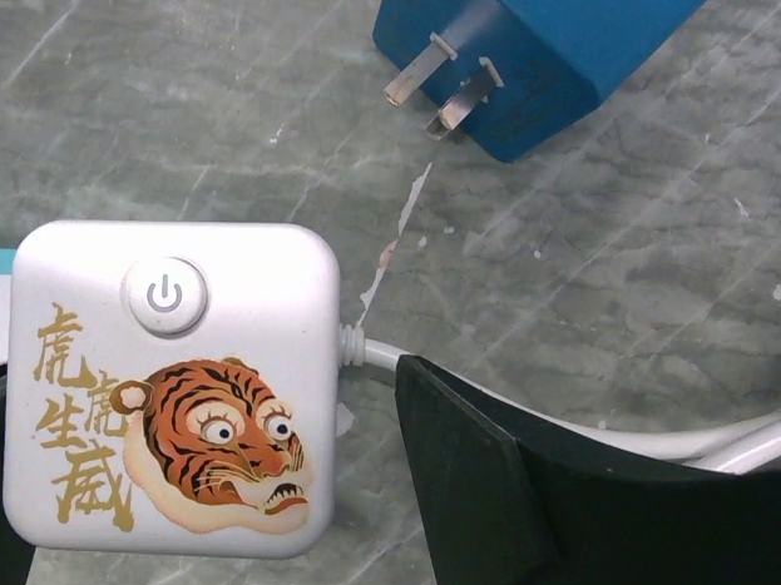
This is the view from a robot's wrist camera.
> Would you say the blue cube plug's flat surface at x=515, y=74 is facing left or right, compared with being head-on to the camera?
Left.
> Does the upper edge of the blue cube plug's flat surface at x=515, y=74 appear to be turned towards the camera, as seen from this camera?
Yes.
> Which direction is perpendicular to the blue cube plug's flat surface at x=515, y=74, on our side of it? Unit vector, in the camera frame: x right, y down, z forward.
[-0.68, 0.72, -0.13]
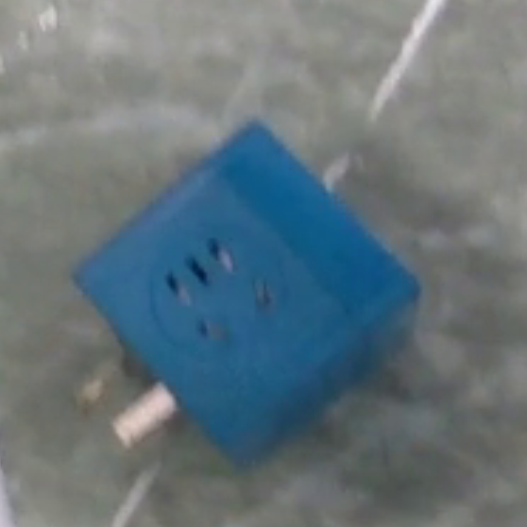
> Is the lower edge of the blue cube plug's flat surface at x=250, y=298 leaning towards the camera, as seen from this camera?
Yes.
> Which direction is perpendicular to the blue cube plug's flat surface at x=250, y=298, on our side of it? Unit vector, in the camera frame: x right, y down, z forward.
[-0.08, -0.26, -0.96]
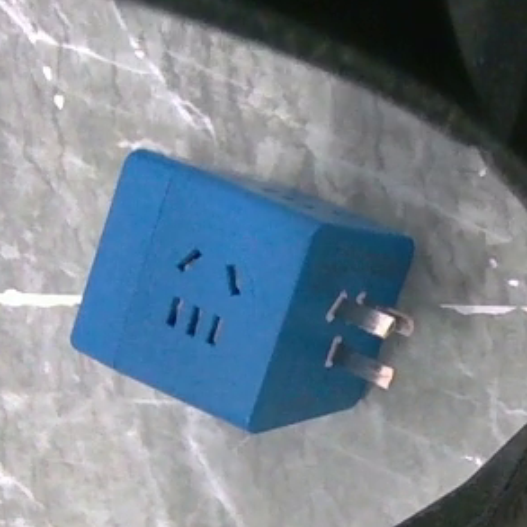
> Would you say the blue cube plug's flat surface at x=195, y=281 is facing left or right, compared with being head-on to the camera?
Left.
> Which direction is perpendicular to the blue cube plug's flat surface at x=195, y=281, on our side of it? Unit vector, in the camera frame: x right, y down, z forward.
[-0.56, -0.03, -0.83]
